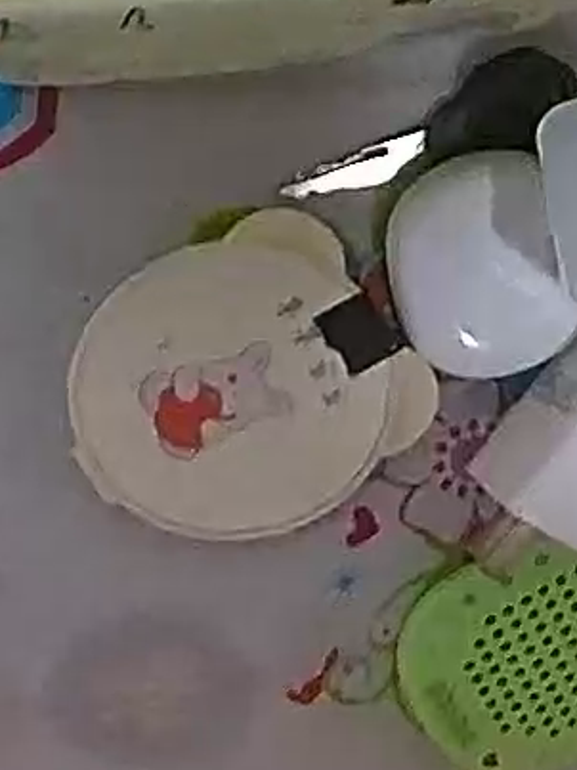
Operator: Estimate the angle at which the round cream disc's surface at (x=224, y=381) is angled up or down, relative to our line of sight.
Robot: 9° down
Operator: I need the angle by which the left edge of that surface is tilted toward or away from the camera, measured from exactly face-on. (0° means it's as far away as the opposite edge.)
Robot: 0°
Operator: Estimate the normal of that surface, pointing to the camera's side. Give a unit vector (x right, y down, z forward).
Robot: [0.06, 0.17, -0.98]
